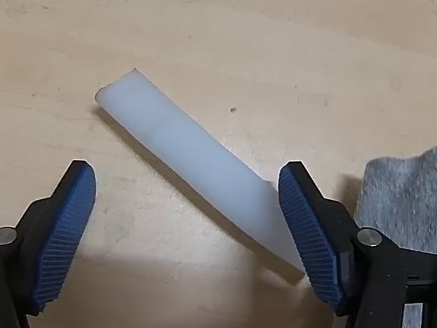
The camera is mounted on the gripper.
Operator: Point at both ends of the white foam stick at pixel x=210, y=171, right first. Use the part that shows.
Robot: x=311, y=260 and x=112, y=76
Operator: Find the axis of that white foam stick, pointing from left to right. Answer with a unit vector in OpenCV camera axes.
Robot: x=0.73, y=0.68, z=0.04
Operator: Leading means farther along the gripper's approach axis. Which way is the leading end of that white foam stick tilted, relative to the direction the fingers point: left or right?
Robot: left
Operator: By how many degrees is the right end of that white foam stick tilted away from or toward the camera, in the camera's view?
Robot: away from the camera by 2 deg
